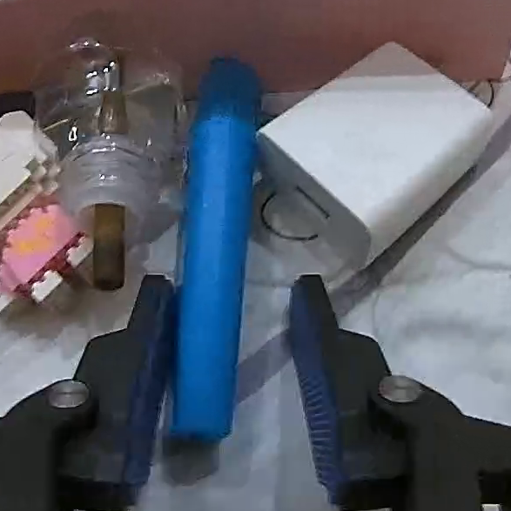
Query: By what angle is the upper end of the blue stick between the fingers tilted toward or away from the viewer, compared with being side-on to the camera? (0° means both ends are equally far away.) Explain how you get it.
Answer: Ends: upper [232, 59]; lower [199, 440]
Axis, lower to upper (right, down, forward): [0.05, -0.93, 0.37]
Result: Away by 25 degrees.
